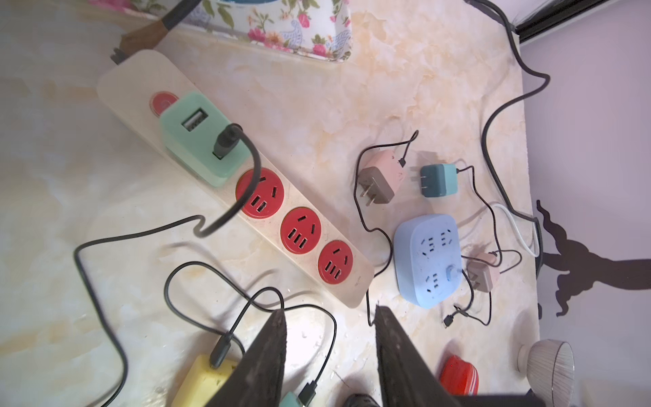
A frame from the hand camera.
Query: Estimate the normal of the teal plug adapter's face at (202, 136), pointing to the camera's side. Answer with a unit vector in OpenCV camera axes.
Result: (0.45, -0.02, -0.89)
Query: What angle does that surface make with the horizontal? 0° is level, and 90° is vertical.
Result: 3°.
